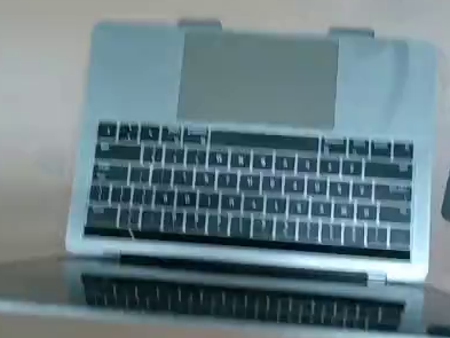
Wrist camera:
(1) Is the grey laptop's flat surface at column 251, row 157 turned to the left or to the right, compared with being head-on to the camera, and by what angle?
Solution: left by 2 degrees
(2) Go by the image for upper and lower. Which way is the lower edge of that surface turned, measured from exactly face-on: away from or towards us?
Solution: towards
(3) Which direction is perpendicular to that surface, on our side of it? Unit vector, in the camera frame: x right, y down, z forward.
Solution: x=-0.08, y=-0.28, z=-0.96
